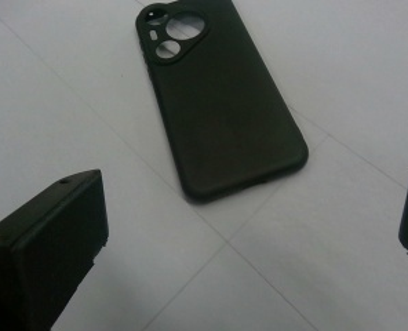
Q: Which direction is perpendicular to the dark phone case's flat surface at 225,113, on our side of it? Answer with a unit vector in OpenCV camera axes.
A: [-0.13, -0.38, -0.92]
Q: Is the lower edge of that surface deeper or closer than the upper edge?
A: closer
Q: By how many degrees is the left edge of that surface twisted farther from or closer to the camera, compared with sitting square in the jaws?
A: 4° farther from the camera
